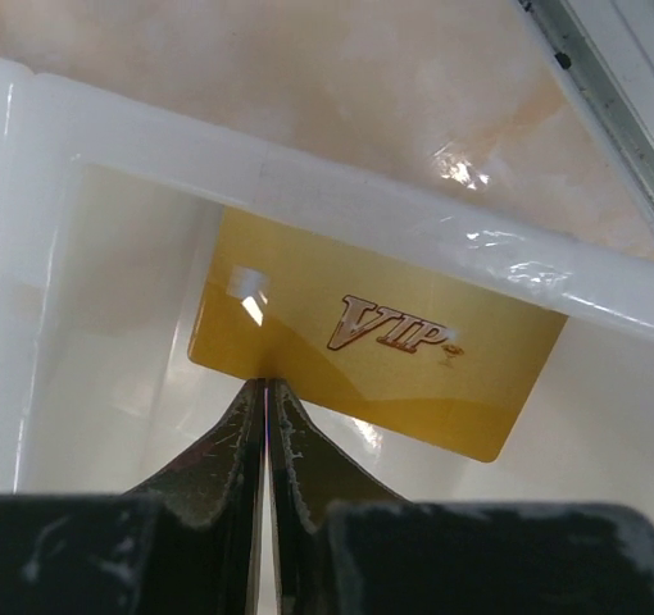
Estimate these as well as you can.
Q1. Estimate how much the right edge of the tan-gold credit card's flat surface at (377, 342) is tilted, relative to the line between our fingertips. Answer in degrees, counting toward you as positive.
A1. 11

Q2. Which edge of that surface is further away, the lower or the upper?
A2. Lower.

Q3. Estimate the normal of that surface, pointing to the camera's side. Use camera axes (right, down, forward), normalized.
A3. x=-0.11, y=0.30, z=-0.95

